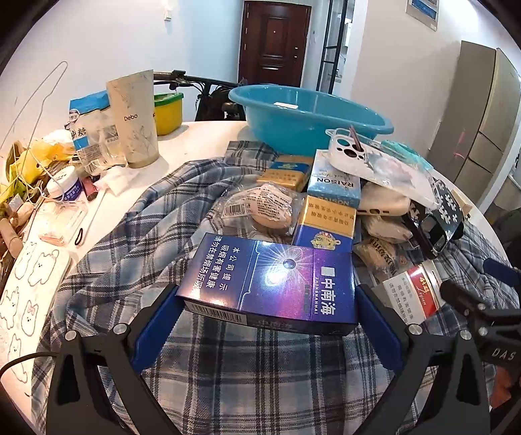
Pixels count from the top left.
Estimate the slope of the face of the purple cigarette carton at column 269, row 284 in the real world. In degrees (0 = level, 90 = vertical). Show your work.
Normal (right, down, forward): x=0.01, y=-0.74, z=-0.67
Up: x=0.06, y=-0.72, z=-0.70
Result: 3°.
